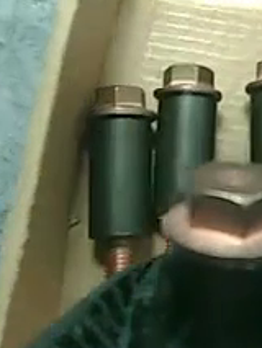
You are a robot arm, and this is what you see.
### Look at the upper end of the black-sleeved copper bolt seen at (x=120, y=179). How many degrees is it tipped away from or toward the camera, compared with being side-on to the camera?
Away by 4 degrees

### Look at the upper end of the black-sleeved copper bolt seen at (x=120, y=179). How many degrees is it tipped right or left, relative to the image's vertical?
Right by 1 degree

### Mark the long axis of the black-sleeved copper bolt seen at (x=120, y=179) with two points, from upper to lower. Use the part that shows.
(x=123, y=85) and (x=118, y=275)

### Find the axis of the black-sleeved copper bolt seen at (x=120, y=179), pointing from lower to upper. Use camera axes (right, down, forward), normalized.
(0.02, -1.00, 0.08)

